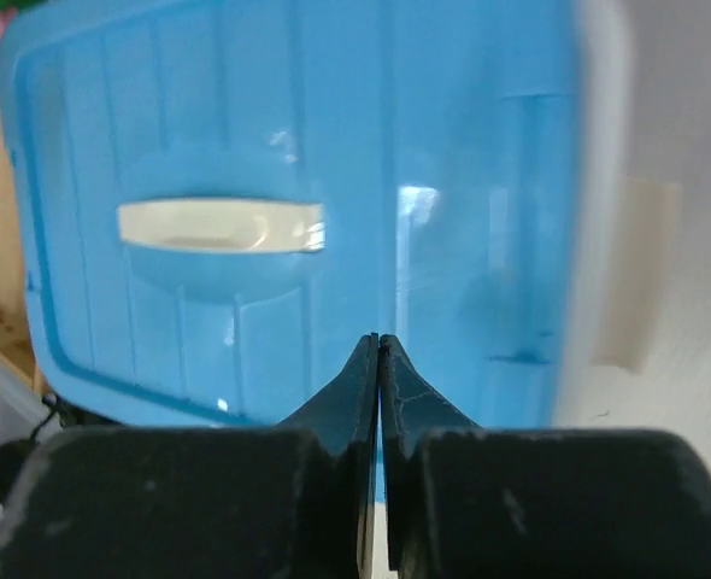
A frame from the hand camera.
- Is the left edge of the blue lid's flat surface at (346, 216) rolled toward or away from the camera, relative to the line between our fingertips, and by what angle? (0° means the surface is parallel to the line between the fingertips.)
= Away by 26 degrees.
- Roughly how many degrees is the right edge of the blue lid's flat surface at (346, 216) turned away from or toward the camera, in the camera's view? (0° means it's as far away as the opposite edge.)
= Toward by 31 degrees.
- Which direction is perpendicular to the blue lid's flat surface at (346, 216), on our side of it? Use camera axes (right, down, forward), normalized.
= (-0.49, 0.22, -0.84)
